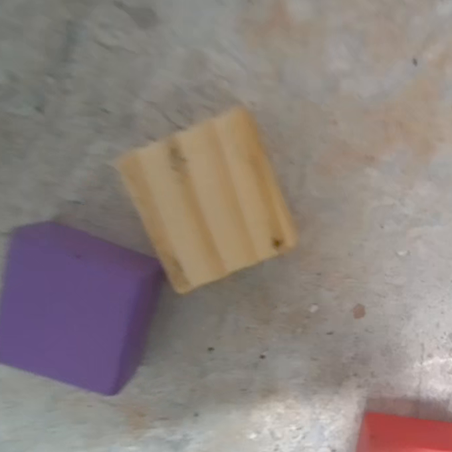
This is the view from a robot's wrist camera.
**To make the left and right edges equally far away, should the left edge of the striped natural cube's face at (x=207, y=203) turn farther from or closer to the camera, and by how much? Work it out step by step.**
Normal (right, down, forward): [-0.20, 0.16, -0.97]
Result: turn it 13 degrees closer to the camera

